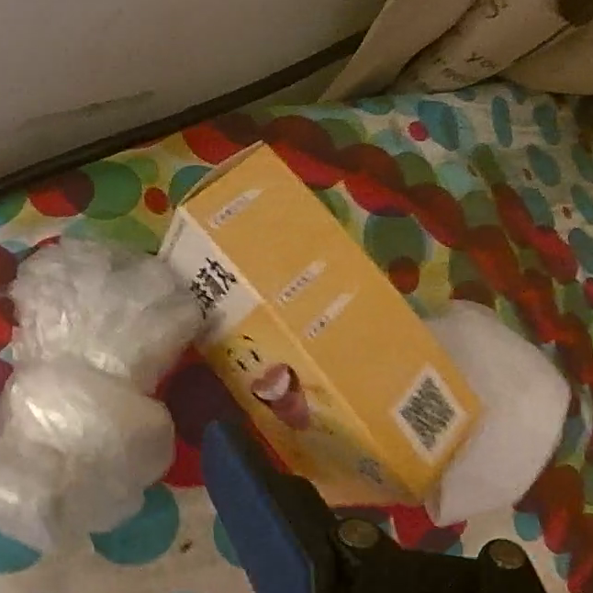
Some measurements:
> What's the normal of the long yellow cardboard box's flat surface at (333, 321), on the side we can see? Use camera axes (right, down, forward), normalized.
[0.39, -0.32, -0.86]
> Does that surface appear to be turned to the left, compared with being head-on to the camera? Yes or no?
No.
